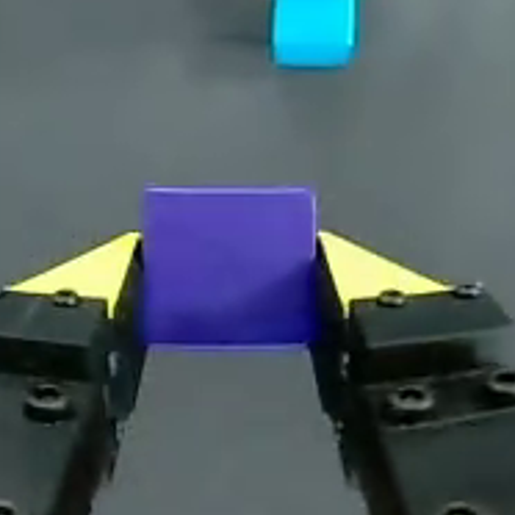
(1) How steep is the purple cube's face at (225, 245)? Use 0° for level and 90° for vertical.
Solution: 18 degrees.
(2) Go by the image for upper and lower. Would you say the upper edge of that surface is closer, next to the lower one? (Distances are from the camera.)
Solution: No.
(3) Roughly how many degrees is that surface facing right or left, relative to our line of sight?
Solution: 0 degrees.
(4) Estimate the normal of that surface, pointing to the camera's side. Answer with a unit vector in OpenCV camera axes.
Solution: (0.05, -0.23, -0.97)
